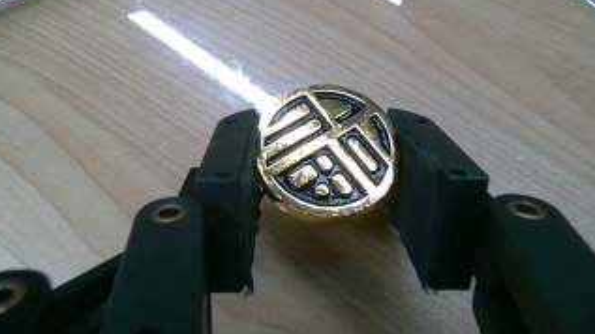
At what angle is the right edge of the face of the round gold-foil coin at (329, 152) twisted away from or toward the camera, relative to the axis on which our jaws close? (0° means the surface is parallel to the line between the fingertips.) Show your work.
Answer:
Normal (right, down, forward): x=-0.04, y=-0.46, z=-0.89
Line between the fingertips: x=1.00, y=0.00, z=0.03
Result: 4 deg toward
